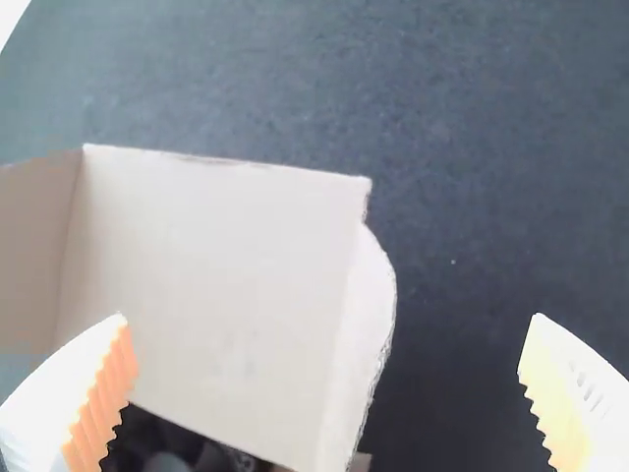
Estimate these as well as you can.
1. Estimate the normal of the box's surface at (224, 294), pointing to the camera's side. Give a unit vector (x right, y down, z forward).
x=-0.33, y=-0.13, z=-0.94
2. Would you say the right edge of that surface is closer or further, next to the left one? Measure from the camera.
Closer.
